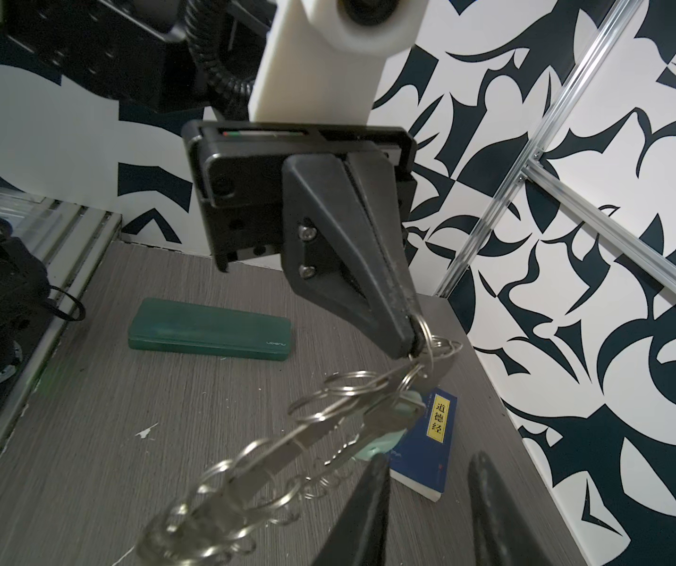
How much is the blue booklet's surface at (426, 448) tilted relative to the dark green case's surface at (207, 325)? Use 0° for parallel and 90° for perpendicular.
9 degrees

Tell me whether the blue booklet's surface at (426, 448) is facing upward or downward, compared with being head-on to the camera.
up

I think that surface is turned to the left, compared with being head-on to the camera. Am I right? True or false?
false

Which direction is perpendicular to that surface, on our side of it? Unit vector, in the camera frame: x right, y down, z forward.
x=0.26, y=-0.80, z=-0.54

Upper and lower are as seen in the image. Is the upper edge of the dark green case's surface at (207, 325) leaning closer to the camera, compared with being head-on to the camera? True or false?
false

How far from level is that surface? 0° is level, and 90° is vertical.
4 degrees

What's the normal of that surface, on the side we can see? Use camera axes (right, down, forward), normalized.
x=0.33, y=-0.70, z=-0.63

